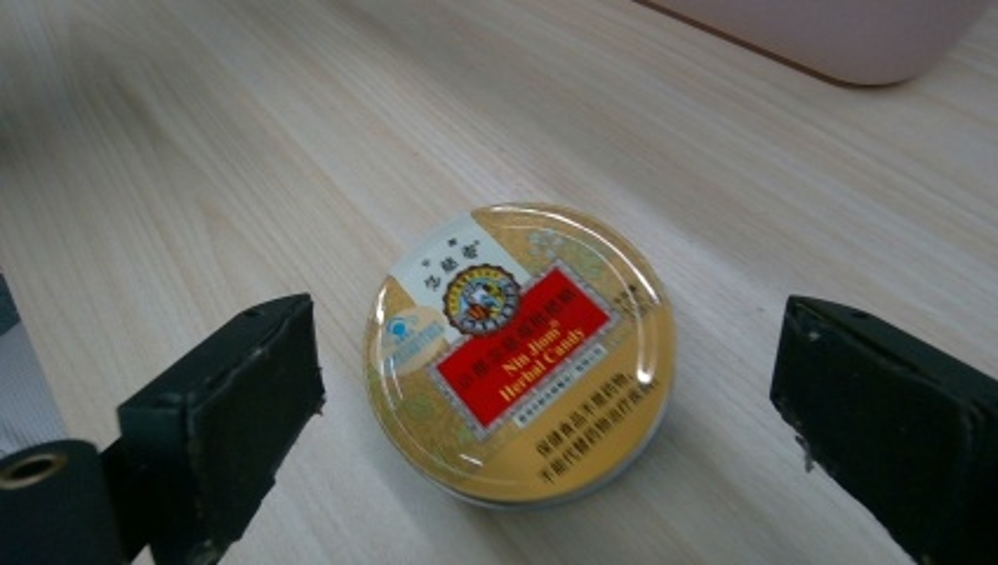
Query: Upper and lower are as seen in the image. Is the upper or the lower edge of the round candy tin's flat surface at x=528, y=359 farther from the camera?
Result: upper
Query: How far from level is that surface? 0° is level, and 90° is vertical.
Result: 1 deg
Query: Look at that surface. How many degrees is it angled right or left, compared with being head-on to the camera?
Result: 8 deg left
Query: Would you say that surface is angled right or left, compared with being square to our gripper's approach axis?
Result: left
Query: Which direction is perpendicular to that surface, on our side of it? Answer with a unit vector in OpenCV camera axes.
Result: (-0.18, -0.44, -0.88)
